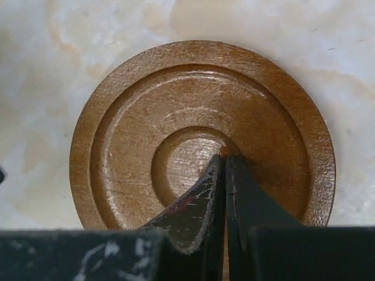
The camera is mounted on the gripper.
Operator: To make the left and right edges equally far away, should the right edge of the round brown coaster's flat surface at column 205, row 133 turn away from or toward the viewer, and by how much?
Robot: turn it 11 degrees away from the viewer
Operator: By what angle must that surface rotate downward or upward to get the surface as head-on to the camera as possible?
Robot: turn it 9 degrees upward
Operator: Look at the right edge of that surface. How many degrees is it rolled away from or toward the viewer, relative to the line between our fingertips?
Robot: 7 degrees toward the viewer
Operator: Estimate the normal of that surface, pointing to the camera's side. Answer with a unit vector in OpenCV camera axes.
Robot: x=-0.24, y=0.16, z=-0.96
